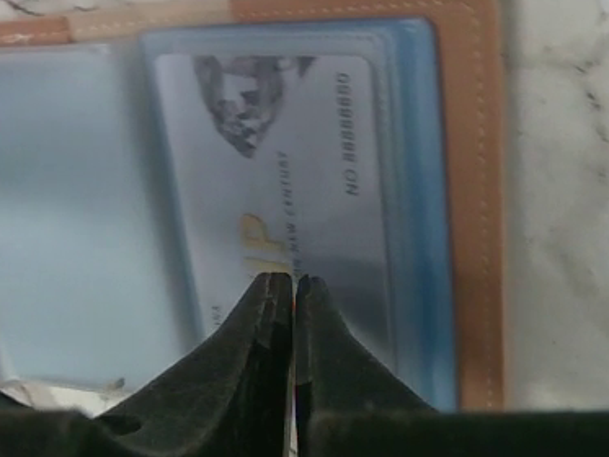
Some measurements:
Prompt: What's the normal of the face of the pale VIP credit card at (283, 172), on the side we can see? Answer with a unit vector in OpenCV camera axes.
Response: (-0.46, 0.38, -0.80)

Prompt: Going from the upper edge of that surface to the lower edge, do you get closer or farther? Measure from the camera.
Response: Farther

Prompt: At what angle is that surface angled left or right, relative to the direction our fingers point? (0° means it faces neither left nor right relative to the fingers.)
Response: 29 degrees left

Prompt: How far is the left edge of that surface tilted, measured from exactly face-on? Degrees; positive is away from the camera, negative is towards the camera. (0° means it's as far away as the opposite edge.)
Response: 31

